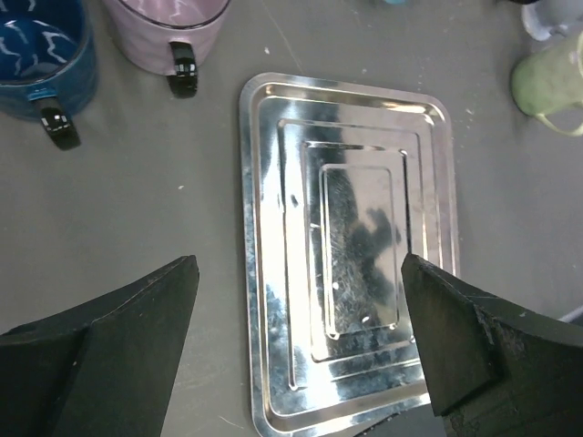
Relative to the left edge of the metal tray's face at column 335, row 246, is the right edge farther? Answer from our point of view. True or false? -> True.
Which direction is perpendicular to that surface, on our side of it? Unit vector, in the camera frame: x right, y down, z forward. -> x=0.38, y=-0.05, z=-0.92
